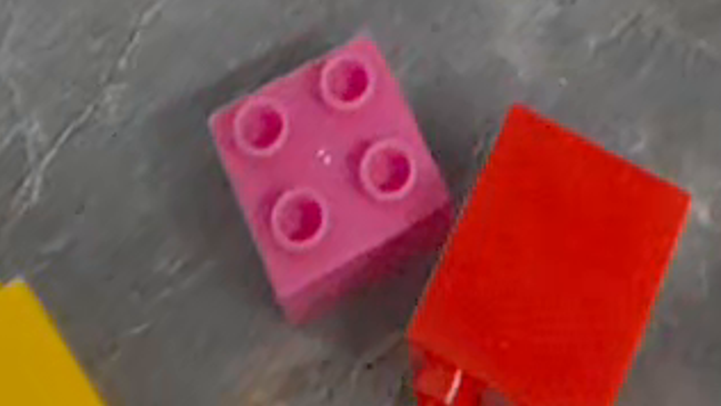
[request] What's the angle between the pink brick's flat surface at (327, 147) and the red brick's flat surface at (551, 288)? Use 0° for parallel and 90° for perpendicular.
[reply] 2 deg
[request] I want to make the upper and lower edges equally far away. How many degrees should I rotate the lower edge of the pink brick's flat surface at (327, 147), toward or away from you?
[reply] turn it away from me by 19 deg
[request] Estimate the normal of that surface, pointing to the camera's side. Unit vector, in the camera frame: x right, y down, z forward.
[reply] x=-0.08, y=-0.30, z=-0.95
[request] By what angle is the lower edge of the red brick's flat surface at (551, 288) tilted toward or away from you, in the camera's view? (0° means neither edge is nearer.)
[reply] toward by 14 deg
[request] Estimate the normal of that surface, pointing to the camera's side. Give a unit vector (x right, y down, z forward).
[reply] x=-0.06, y=-0.28, z=-0.96
